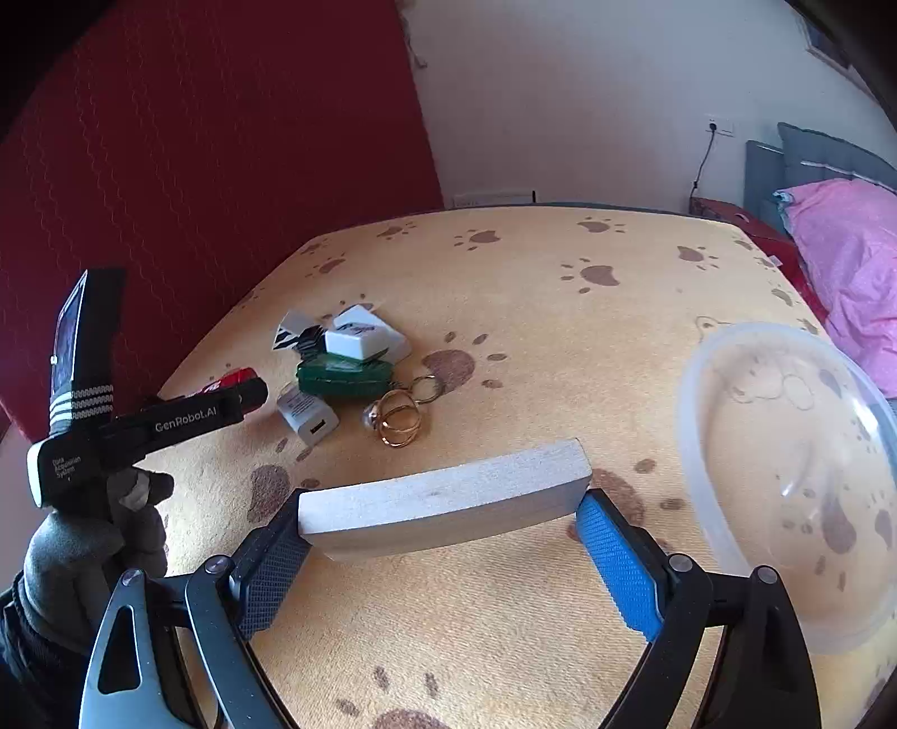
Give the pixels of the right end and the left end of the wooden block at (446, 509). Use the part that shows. (590, 468) and (300, 535)
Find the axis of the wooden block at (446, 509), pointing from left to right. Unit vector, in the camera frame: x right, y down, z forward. x=0.97, y=-0.23, z=0.05
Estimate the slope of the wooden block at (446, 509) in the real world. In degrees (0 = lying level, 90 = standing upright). 3 degrees
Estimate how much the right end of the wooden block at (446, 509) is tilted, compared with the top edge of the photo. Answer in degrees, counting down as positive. -13
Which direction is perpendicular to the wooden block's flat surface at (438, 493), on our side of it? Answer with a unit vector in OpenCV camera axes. x=-0.09, y=-0.63, z=-0.77
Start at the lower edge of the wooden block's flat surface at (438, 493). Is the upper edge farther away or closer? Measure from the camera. farther away
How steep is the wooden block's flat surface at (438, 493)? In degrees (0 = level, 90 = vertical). 11 degrees
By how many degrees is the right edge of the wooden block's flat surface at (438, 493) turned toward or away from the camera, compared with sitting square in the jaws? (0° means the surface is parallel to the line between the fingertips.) 5 degrees toward
